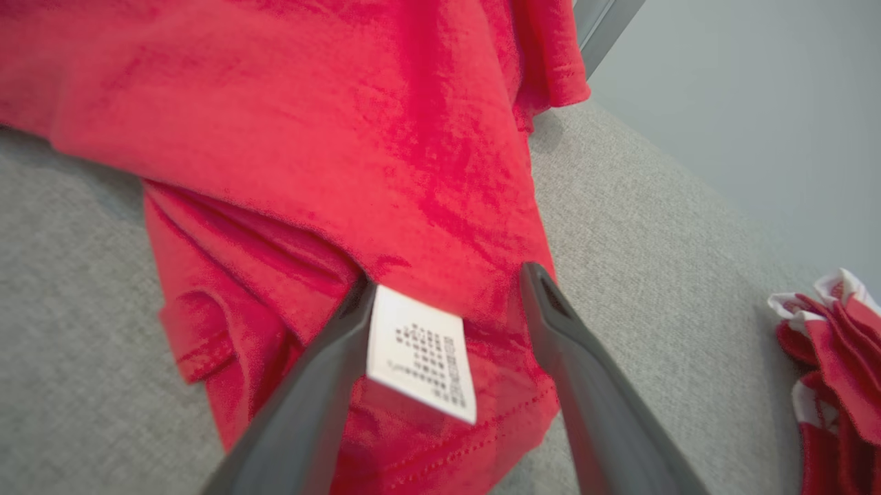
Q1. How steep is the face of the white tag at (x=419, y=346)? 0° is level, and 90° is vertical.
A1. 29°.

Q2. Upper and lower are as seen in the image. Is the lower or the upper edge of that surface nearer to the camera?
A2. Lower.

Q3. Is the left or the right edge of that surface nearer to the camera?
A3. Left.

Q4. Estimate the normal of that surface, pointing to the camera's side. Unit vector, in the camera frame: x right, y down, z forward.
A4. x=0.49, y=-0.75, z=-0.44

